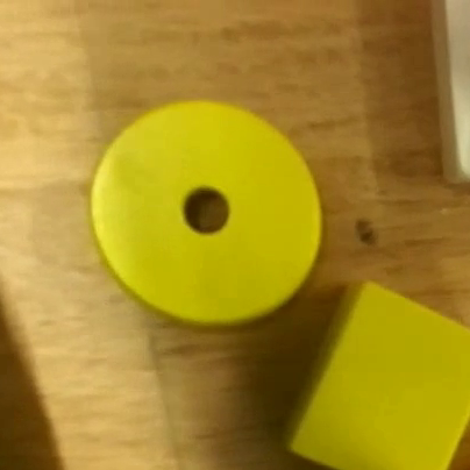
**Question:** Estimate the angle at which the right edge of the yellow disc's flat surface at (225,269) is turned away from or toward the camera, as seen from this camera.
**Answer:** away from the camera by 1 degree

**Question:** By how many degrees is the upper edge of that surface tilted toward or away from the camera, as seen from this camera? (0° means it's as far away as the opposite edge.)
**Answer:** away from the camera by 1 degree

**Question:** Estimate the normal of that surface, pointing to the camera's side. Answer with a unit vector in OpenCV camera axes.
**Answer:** [0.03, -0.05, -1.00]

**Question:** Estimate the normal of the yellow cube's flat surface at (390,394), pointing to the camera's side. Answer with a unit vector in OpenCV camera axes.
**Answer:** [0.02, 0.02, -1.00]

